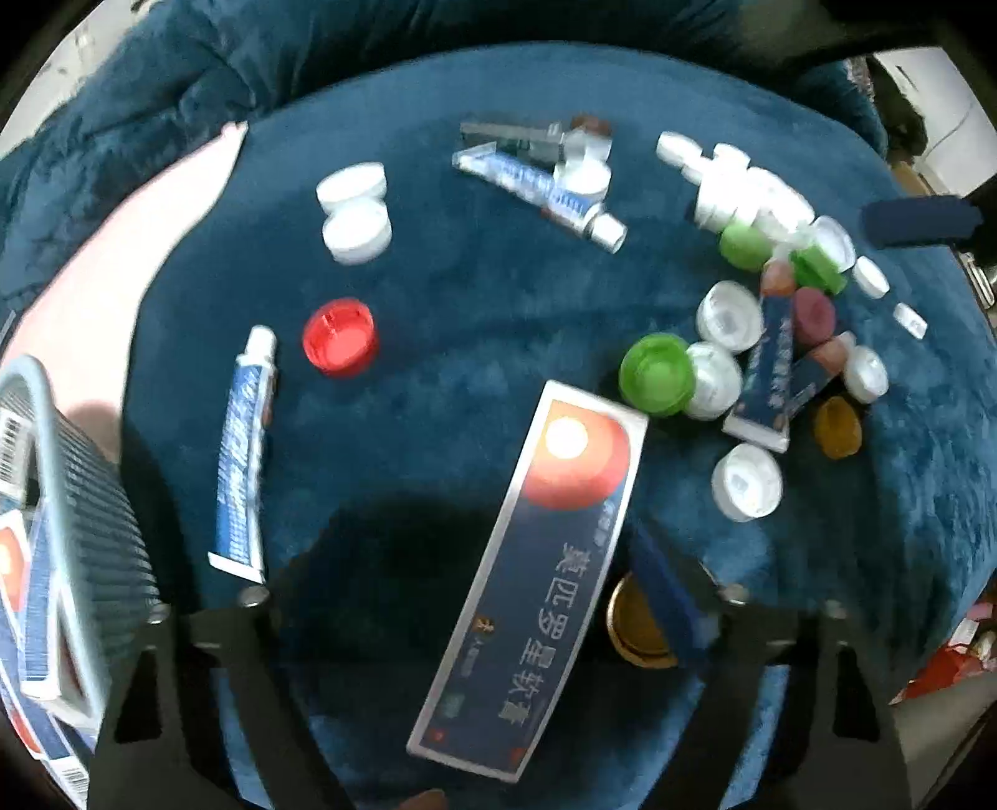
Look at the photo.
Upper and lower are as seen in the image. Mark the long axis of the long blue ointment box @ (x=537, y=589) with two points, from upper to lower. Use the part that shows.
(x=601, y=395) and (x=455, y=772)
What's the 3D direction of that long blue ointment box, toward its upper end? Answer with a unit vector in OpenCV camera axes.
[0.35, -0.87, 0.35]
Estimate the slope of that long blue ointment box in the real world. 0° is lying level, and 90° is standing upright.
0 degrees
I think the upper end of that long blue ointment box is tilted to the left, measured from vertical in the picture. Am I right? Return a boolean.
false
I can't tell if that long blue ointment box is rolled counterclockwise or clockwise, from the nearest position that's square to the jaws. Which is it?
CW
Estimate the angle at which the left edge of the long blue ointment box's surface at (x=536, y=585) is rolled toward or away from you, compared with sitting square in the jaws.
1 degree away
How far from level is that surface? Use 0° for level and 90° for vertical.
0 degrees
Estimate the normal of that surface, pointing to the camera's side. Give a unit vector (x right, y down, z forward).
[0.00, -0.38, -0.93]
